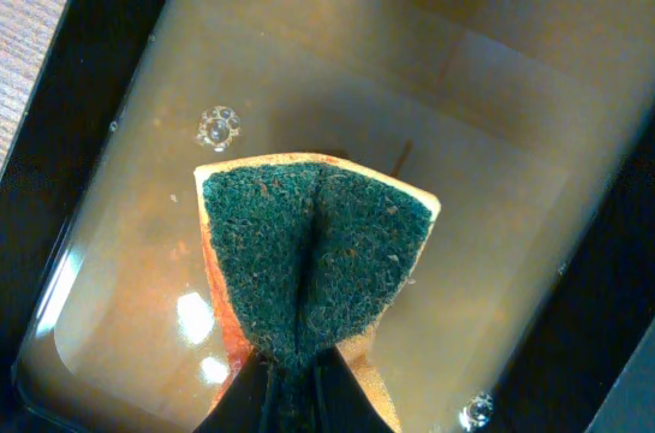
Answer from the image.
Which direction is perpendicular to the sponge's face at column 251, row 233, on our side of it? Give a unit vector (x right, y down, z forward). x=0.17, y=-0.12, z=-0.98
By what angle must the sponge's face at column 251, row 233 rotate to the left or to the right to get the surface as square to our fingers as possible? turn it 6 deg left
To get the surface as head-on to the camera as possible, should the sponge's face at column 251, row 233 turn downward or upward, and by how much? turn it 4 deg down
